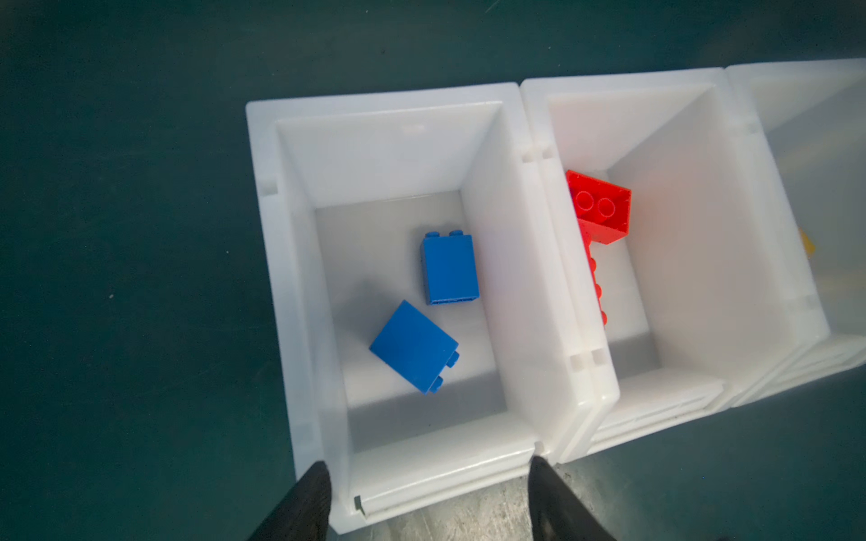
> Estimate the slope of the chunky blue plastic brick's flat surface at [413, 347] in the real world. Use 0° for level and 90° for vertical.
6 deg
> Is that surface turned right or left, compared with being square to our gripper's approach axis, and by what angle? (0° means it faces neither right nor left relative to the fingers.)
right by 2 deg
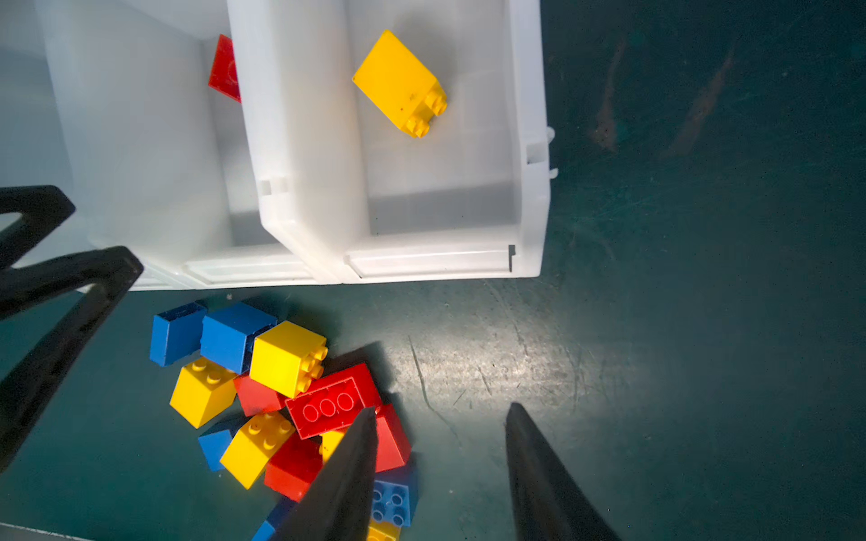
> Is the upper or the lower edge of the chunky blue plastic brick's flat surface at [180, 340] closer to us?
upper
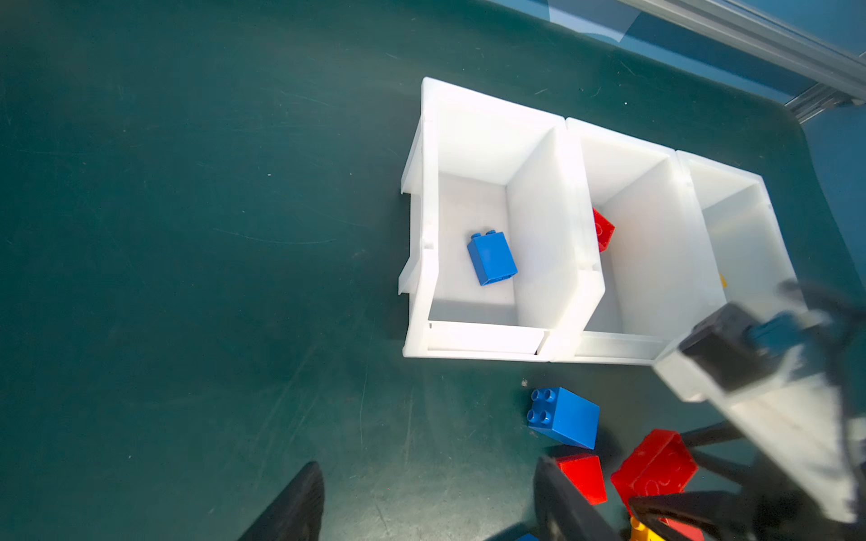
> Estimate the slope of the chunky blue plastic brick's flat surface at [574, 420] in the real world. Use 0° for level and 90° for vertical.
1 deg
